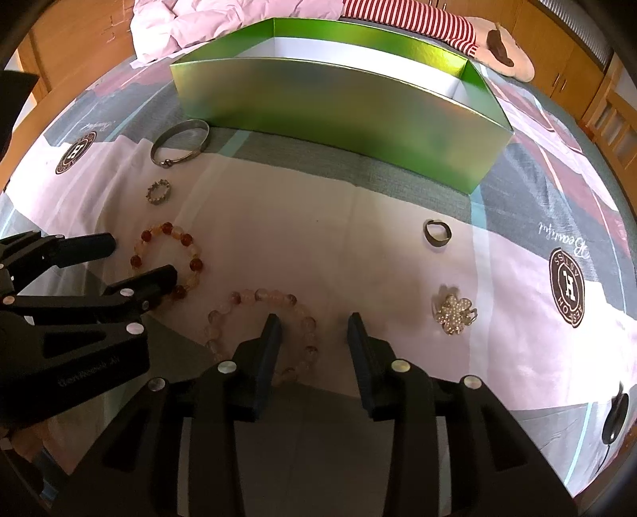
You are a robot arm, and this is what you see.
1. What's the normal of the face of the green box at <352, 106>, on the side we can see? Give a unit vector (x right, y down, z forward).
x=-0.32, y=0.86, z=-0.40
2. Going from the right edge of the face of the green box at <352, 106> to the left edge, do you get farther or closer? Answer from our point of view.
Farther
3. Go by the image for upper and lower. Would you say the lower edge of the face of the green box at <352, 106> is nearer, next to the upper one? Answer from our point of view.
No
